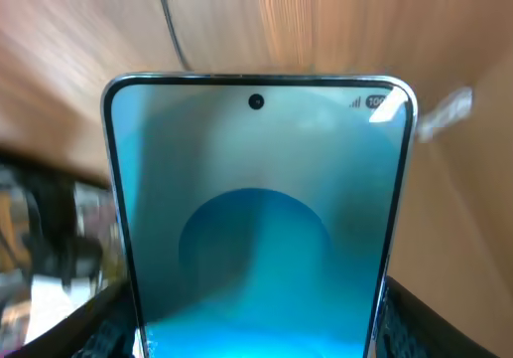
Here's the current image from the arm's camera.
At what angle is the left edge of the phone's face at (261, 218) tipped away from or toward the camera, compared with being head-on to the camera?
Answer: away from the camera by 1 degree
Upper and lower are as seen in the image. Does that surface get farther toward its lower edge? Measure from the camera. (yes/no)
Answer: yes
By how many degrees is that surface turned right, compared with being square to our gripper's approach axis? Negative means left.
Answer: -1
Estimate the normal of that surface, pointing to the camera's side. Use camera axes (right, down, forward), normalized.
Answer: [-0.03, 0.32, -0.95]
